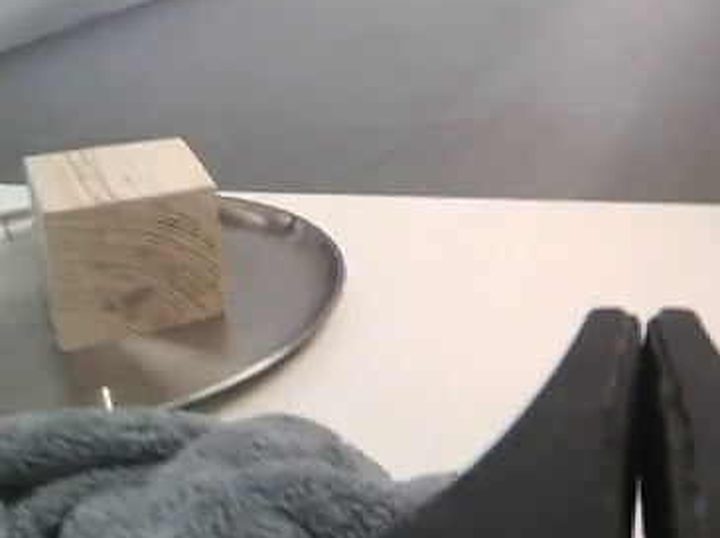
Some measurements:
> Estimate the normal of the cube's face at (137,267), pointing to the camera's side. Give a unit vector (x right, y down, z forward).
x=0.35, y=0.42, z=-0.84
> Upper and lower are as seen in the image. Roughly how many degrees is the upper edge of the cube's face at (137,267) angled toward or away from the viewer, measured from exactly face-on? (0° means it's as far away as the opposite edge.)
toward the viewer by 25 degrees
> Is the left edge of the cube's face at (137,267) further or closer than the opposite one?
closer
